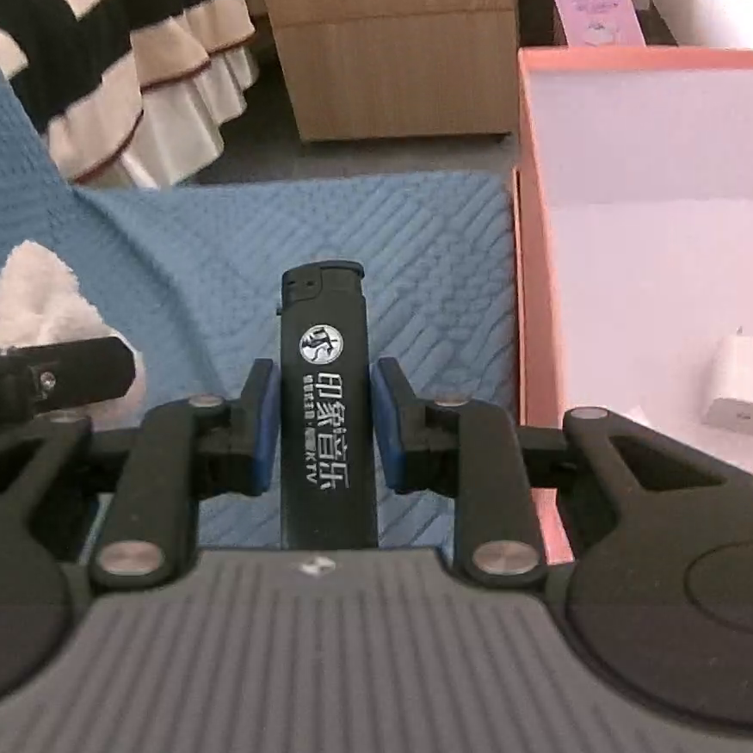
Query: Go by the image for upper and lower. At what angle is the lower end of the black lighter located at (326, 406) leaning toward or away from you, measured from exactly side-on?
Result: 30° toward.
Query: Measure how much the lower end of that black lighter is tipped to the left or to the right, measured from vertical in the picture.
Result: 2° right.
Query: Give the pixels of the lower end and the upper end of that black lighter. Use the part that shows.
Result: (330, 550) and (321, 260)
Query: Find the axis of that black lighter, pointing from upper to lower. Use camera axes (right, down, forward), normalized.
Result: x=0.07, y=0.86, z=-0.51
